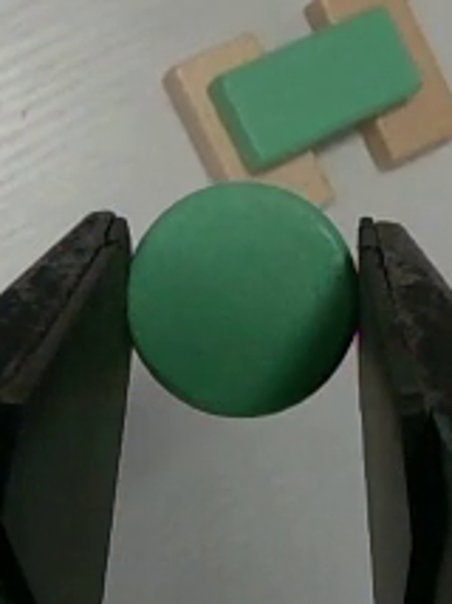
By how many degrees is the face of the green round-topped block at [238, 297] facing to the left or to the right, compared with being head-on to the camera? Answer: left by 4°
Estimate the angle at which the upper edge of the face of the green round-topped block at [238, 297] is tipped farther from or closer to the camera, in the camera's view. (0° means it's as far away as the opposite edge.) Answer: closer by 3°
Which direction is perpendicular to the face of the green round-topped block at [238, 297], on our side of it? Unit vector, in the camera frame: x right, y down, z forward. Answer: [-0.07, 0.05, -1.00]
